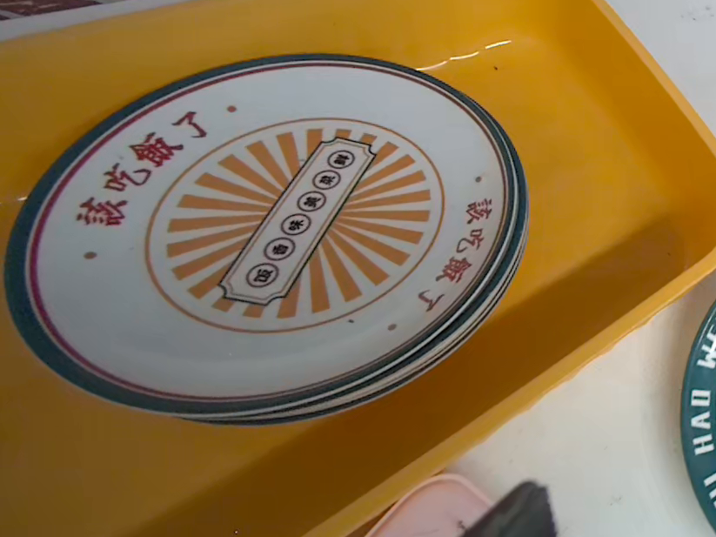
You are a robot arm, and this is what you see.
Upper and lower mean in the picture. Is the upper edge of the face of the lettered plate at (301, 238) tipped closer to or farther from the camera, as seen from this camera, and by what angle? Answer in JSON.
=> {"direction": "farther", "degrees": 30}
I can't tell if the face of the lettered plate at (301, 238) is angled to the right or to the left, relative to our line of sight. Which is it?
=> Left
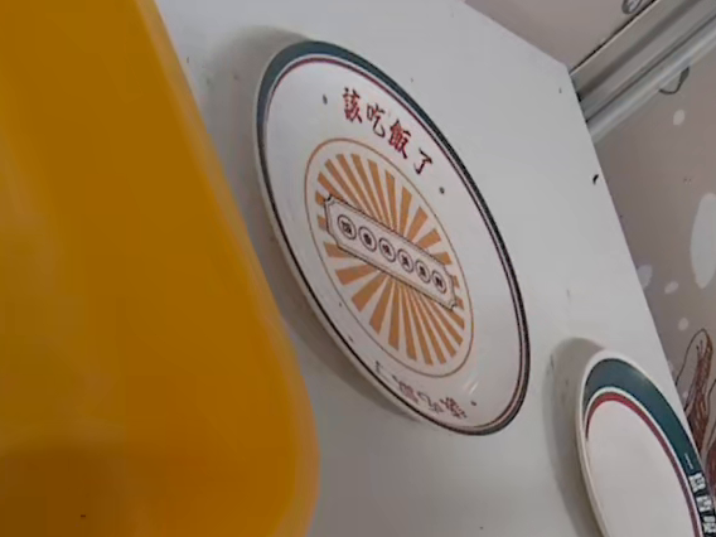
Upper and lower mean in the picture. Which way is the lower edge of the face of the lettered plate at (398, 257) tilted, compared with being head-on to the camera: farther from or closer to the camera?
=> Closer
